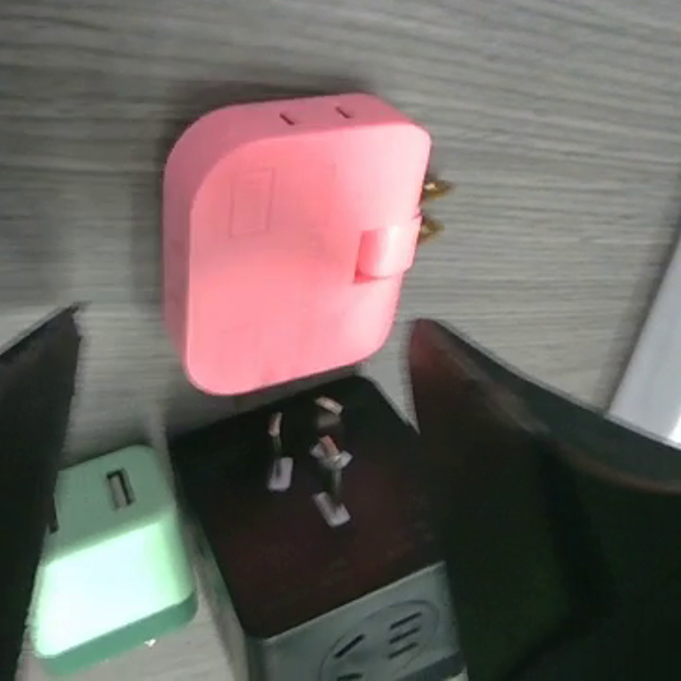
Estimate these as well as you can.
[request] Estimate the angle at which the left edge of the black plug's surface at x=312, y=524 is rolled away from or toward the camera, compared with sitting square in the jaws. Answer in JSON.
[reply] {"direction": "away", "degrees": 5}
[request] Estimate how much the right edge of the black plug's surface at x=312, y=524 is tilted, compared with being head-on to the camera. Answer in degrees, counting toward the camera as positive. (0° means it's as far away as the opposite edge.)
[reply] 2
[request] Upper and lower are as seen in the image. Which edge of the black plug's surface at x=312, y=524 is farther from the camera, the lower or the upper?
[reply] the upper edge
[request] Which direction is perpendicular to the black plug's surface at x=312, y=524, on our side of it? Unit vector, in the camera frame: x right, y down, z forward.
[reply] x=-0.01, y=-0.73, z=-0.68
